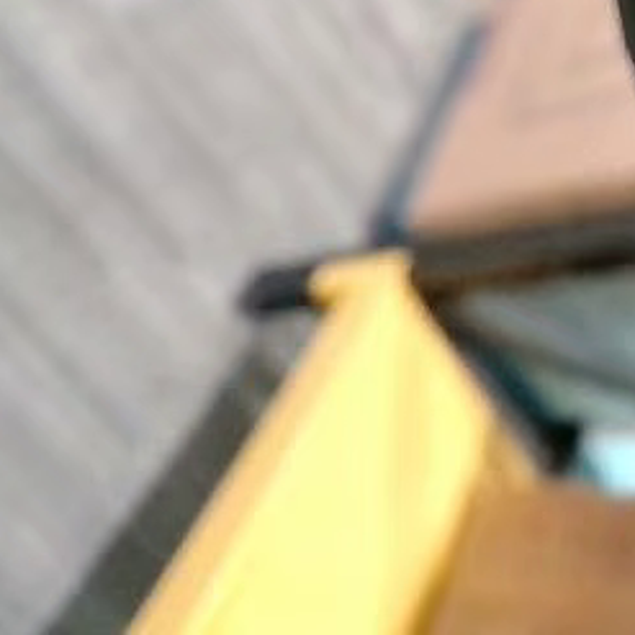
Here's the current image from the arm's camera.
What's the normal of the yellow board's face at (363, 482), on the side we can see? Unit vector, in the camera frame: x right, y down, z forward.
(0.63, -0.07, -0.77)
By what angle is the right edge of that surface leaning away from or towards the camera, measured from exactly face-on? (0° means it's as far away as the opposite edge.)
Away by 42°.
